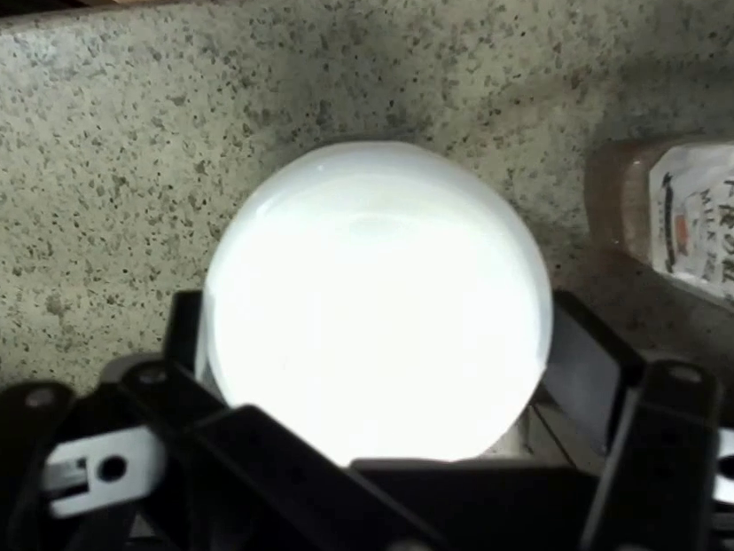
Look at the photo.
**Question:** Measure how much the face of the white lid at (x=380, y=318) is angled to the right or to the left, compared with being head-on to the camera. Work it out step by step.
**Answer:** Normal (right, down, forward): x=0.00, y=0.20, z=-0.98
Result: right by 1 degree

